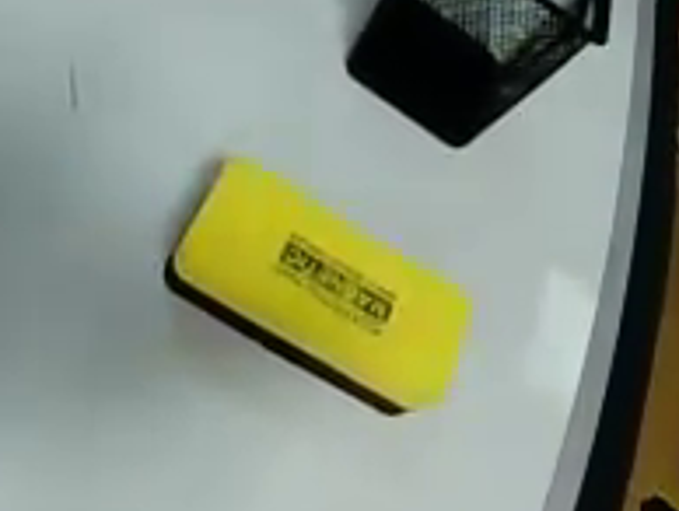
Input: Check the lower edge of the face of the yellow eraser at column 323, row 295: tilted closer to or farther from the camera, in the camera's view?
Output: Closer to the camera.
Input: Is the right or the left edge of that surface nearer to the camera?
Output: The left edge.
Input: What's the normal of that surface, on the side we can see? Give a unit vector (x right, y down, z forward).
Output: (0.39, -0.34, -0.85)
